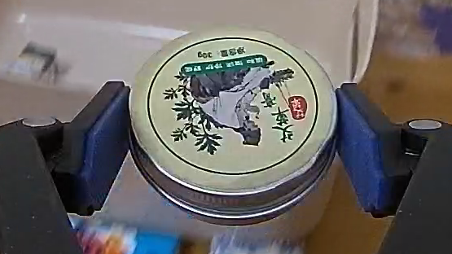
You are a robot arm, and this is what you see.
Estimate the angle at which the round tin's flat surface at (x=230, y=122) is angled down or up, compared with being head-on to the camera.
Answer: 31 degrees up
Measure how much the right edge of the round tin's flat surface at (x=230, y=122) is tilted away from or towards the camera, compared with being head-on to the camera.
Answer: 1 degree towards
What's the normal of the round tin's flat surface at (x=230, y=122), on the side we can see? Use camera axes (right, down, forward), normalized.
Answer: [-0.01, -0.51, -0.86]
